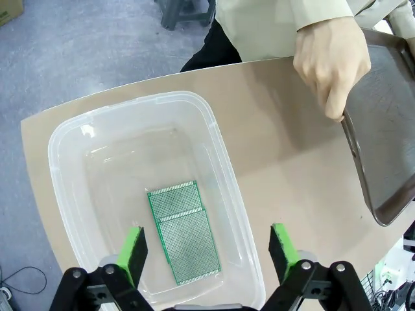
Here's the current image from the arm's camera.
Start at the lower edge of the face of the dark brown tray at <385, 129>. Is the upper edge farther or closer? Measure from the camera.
farther
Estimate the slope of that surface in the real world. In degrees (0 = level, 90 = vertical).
5°
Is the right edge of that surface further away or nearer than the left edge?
further away
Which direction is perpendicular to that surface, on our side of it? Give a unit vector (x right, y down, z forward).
x=0.25, y=-0.18, z=-0.95
